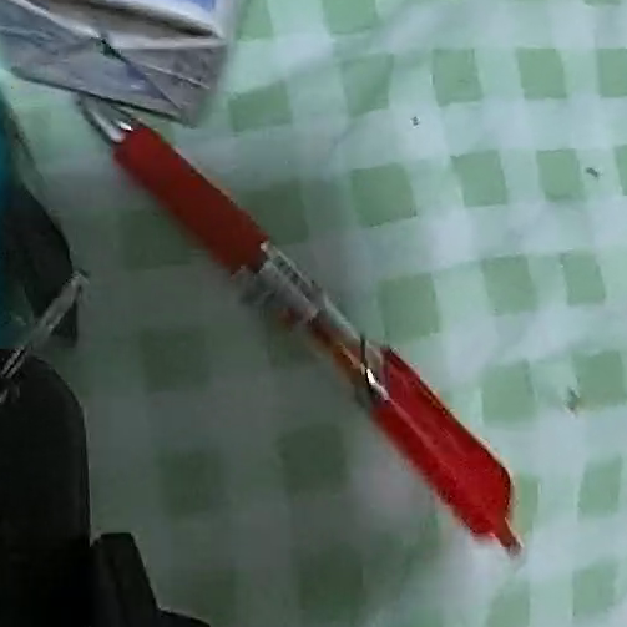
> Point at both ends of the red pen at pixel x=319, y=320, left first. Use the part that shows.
x=89, y=115 and x=527, y=544
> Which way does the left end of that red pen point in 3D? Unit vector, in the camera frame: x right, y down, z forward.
(-0.72, -0.68, -0.16)
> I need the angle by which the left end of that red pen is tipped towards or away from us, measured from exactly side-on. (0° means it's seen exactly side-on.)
towards us by 11°
